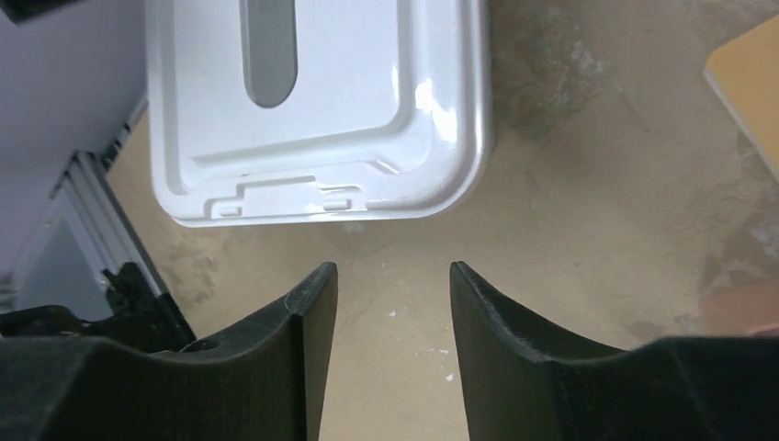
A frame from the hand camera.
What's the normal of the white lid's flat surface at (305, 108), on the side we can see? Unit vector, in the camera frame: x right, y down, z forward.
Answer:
x=-0.45, y=0.04, z=-0.89
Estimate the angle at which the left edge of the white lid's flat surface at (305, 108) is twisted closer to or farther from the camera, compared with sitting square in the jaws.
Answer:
26° farther from the camera
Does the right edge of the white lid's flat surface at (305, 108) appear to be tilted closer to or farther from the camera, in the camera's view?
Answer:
closer to the camera
